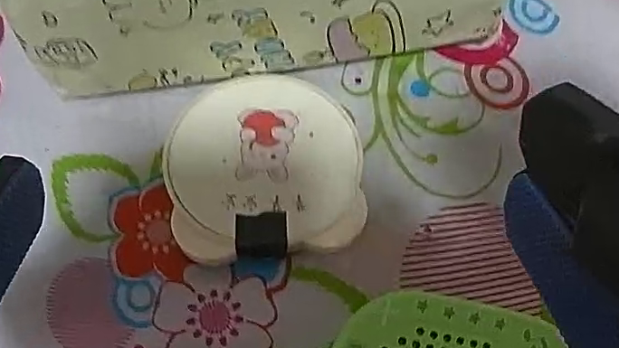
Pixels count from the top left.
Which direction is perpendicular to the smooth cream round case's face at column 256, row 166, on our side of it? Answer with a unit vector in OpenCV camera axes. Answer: (0.04, -0.42, -0.91)
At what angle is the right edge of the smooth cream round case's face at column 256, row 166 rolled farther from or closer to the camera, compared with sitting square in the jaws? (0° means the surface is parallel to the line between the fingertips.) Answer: Closer by 2 degrees
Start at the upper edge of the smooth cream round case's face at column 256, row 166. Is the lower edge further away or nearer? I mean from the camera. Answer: Nearer
